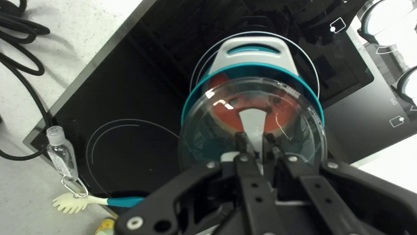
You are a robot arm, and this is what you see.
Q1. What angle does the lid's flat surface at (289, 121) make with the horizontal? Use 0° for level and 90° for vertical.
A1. 16 degrees.

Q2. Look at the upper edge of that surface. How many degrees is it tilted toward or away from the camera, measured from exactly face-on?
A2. Toward the camera by 14 degrees.

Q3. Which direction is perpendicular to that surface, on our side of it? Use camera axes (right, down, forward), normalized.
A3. (-0.06, 0.22, -0.97)

